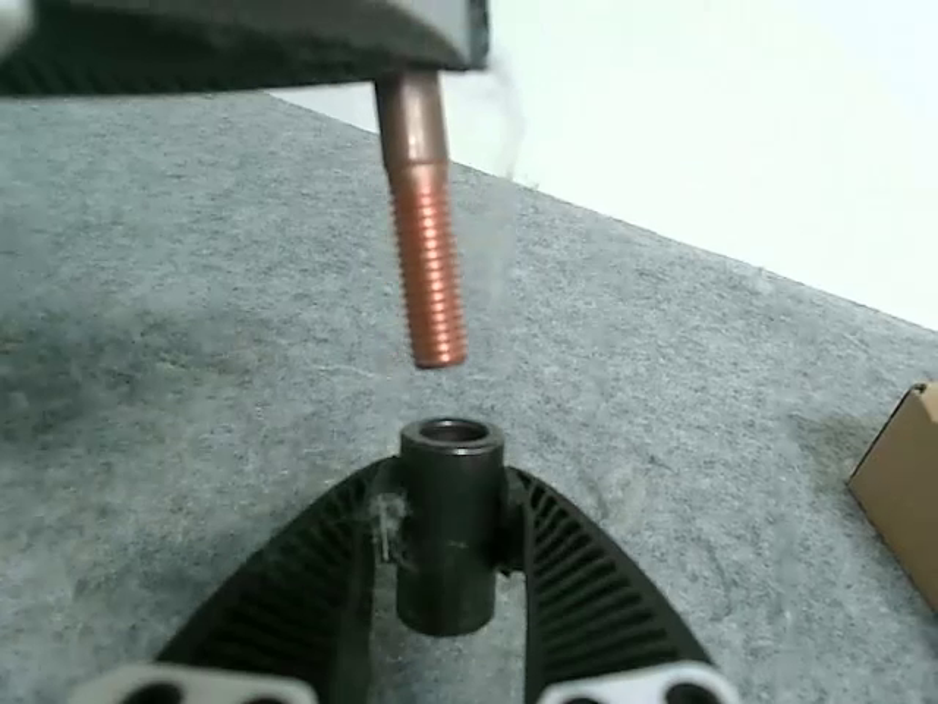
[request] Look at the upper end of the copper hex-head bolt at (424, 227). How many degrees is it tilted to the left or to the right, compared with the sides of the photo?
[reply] 6 deg left
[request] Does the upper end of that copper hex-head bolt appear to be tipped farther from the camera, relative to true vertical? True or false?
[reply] True
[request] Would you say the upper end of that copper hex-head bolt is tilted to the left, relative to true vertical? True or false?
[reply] True
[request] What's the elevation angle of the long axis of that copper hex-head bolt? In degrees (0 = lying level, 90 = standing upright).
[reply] 62 deg
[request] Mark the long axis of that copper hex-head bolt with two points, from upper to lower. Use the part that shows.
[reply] (408, 73) and (438, 367)
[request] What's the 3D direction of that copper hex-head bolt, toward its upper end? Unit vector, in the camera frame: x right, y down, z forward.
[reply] [-0.09, -0.97, -0.20]
